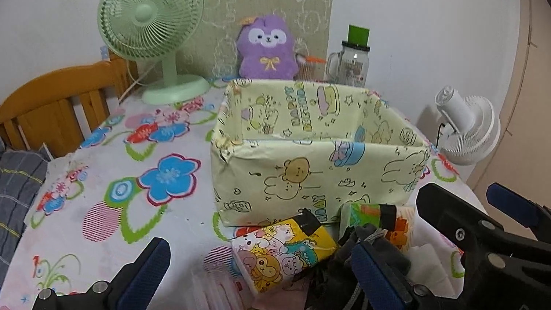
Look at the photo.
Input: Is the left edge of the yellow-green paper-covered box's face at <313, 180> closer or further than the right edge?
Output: Closer
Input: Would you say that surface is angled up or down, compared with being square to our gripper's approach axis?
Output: Down
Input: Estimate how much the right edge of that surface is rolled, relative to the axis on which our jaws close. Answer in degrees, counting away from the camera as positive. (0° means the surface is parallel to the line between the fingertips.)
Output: 4
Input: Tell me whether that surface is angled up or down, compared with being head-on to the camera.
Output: Down
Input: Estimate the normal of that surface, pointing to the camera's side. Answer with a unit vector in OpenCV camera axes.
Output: [0.13, 0.60, -0.79]
